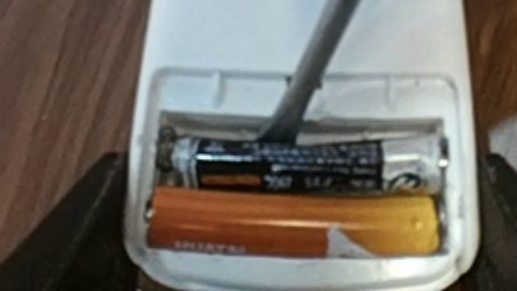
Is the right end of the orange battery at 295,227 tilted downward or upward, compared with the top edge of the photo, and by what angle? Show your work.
Ends: right 440,226; left 150,216
Result: Down by 2°.
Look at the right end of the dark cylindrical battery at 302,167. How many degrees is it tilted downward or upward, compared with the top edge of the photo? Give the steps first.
Ends: right 445,164; left 159,161
Result: 0°.
